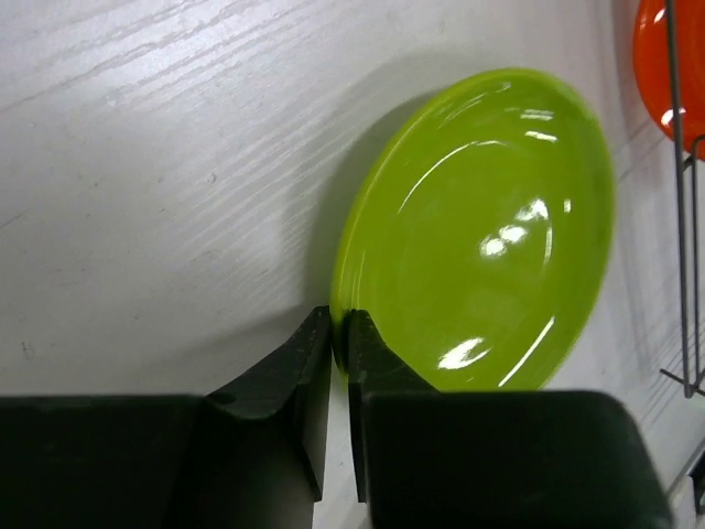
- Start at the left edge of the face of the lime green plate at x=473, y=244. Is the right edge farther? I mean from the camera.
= yes
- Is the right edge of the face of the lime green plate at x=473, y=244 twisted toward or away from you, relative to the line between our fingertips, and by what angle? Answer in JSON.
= {"direction": "away", "degrees": 28}
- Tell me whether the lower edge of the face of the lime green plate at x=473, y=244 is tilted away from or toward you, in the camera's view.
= away
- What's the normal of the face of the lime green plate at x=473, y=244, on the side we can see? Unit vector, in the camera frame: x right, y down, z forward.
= [0.46, 0.26, -0.85]
